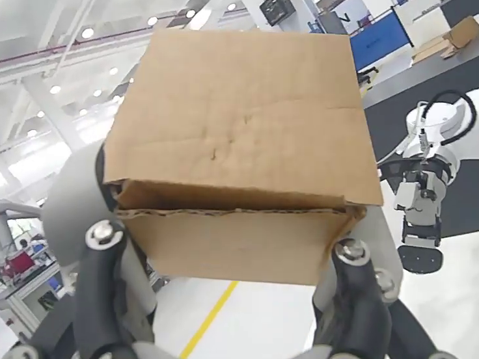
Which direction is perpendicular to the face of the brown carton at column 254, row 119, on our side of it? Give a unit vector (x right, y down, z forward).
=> [0.03, -0.52, -0.85]
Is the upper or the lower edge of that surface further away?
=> upper
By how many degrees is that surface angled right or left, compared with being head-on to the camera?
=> right by 5 degrees
